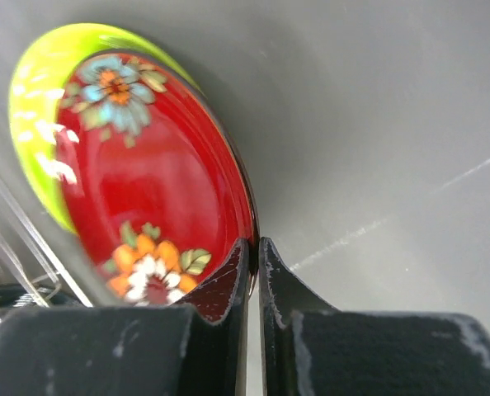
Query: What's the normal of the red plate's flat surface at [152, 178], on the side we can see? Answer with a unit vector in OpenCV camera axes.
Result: x=-0.36, y=0.29, z=-0.89
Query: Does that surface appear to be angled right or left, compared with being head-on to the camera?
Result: Left
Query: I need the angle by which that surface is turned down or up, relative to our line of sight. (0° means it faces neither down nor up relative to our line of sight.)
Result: Down by 18 degrees
